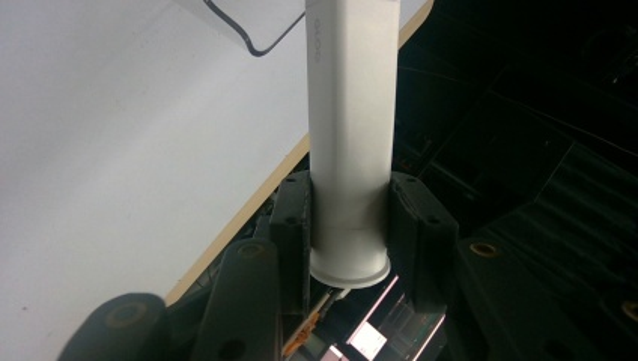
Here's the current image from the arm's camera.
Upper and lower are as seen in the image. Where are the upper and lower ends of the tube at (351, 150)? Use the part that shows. (356, 0) and (347, 289)
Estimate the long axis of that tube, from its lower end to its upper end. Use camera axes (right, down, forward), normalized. [0.01, -0.97, -0.24]
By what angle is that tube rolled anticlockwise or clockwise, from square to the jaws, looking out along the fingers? 0°
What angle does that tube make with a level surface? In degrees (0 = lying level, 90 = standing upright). 29°
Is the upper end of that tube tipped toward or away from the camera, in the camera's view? toward
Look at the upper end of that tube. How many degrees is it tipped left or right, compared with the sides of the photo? right by 2°
